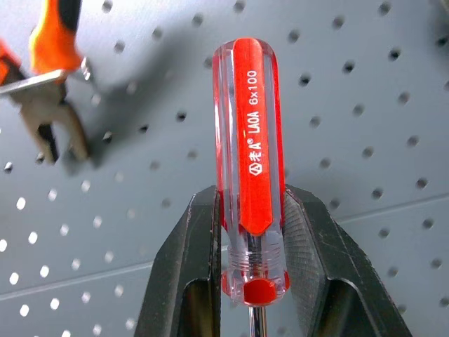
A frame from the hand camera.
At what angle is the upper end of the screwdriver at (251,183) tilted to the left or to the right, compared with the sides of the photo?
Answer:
3° to the left.
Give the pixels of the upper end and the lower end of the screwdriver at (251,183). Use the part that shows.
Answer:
(244,37) and (257,336)
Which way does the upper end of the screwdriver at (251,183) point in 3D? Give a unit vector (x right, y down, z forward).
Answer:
x=-0.04, y=-1.00, z=0.04
